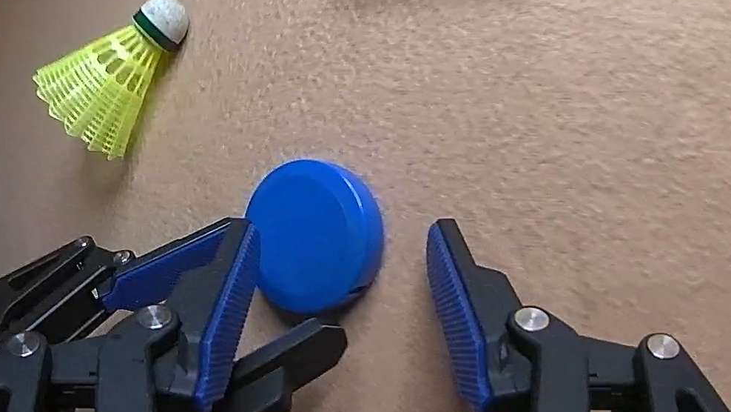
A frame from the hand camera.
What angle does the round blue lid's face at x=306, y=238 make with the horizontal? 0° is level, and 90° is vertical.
2°
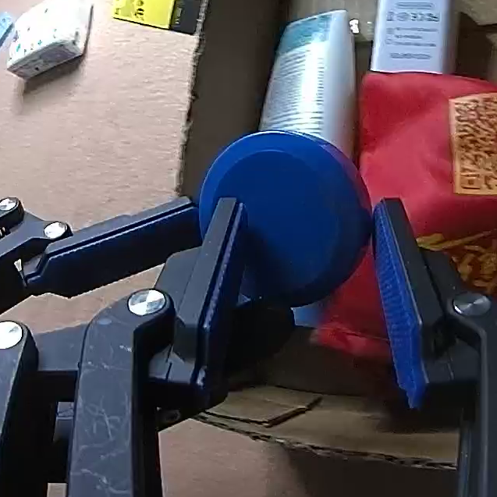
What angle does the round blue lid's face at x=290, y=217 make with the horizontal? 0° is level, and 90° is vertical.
18°
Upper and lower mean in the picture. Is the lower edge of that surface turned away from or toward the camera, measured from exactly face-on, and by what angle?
6° away
